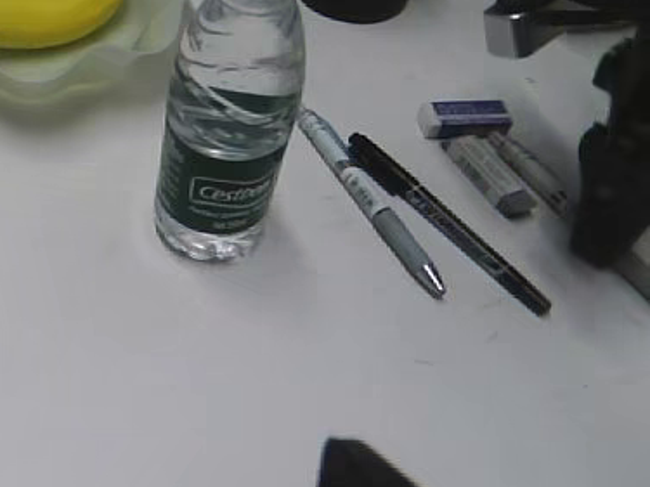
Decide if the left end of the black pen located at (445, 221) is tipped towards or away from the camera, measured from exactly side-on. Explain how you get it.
Ends: left (349, 137); right (548, 311)
Axis, right to left (right, down, forward): x=-0.67, y=-0.68, z=0.30
Result: away from the camera
